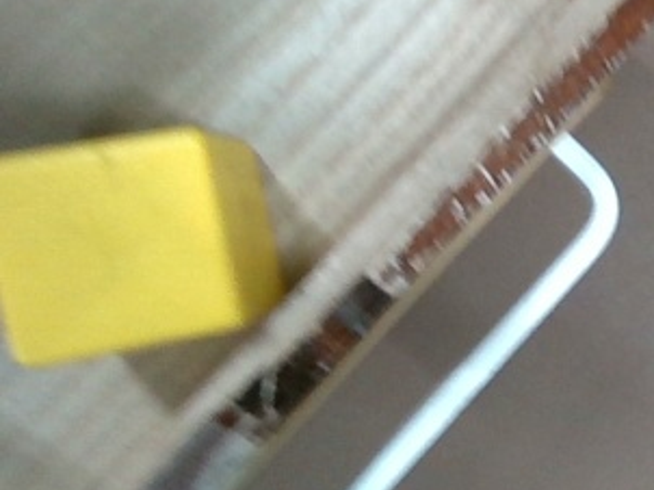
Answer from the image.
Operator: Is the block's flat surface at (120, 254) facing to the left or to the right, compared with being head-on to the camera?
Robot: left
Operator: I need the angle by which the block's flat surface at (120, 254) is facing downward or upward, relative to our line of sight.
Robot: down by 2°
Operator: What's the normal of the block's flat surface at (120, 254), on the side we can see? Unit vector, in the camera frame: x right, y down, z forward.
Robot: x=-0.18, y=0.02, z=-0.98
